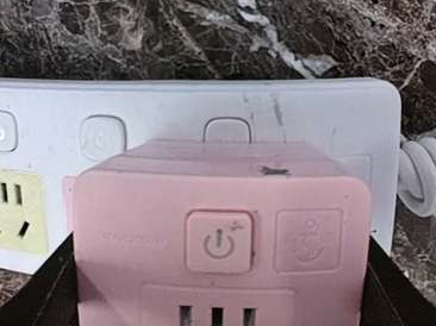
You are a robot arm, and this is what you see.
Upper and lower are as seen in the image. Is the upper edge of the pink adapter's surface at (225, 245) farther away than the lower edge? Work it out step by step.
Normal (right, down, forward): x=-0.02, y=0.19, z=-0.98
Result: no
